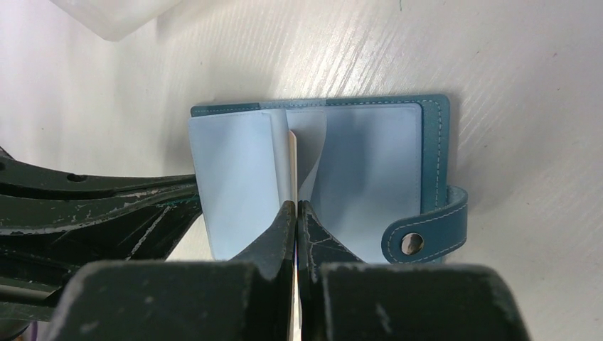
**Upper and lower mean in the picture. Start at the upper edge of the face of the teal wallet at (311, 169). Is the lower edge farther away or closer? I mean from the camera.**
Farther away.

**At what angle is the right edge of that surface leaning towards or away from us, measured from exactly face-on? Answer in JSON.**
{"direction": "towards", "degrees": 18}

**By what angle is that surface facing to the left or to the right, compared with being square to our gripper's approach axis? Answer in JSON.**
{"direction": "left", "degrees": 22}

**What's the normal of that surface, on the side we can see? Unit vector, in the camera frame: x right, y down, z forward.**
x=-0.32, y=0.30, z=-0.90

